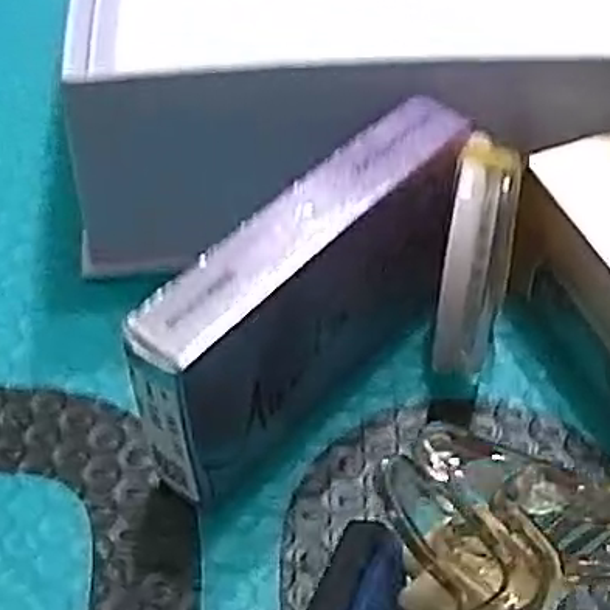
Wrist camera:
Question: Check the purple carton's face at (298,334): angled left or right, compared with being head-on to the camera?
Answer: Right

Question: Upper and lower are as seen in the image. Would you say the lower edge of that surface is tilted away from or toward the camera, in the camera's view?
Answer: Away

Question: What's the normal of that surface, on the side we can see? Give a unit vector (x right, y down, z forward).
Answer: (0.75, 0.49, -0.46)

